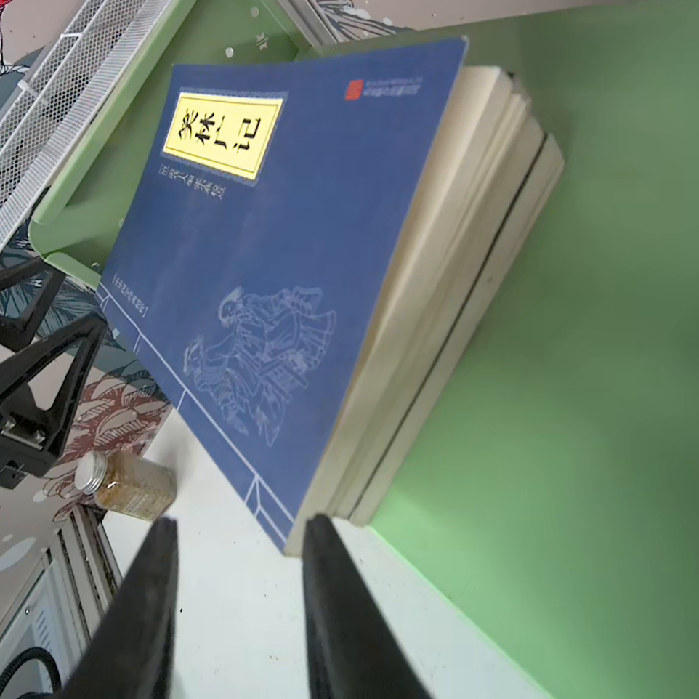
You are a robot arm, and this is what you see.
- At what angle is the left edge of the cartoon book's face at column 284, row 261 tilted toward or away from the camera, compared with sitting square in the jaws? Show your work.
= Normal (right, down, forward): (-0.61, -0.14, -0.78)
Line between the fingertips: (0.97, -0.02, 0.22)
Result: Away from the camera by 50 deg.
